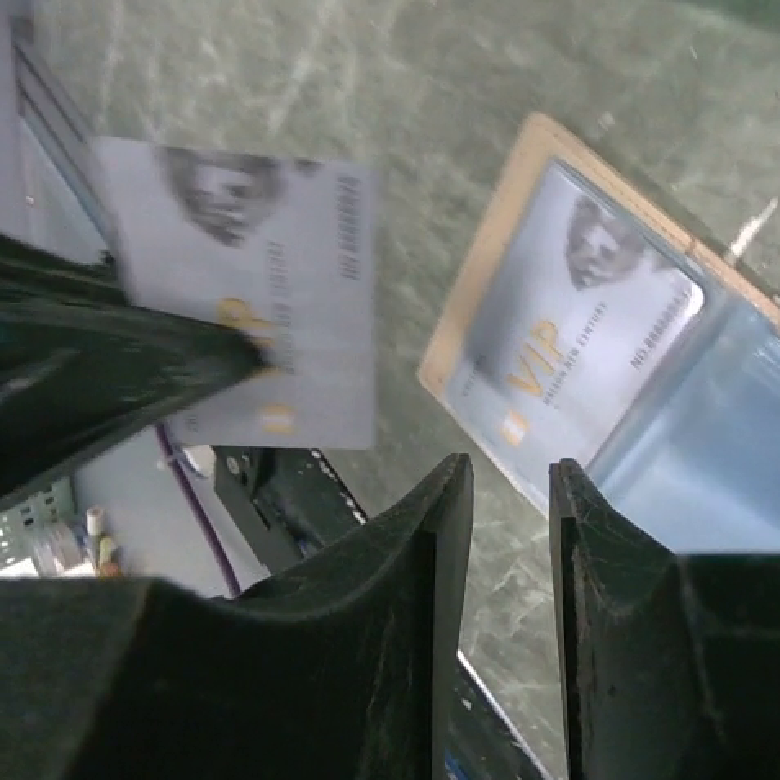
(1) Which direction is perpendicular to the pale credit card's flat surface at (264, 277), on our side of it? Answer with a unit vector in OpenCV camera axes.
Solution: x=-0.07, y=0.65, z=-0.76
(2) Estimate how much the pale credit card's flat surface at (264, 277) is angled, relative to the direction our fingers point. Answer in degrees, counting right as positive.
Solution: 6
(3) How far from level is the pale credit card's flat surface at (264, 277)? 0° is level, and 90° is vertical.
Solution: 51°
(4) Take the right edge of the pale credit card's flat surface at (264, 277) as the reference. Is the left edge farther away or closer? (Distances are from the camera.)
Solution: farther away
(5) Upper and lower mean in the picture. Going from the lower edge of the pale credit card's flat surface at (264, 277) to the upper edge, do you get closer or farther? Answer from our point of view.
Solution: closer
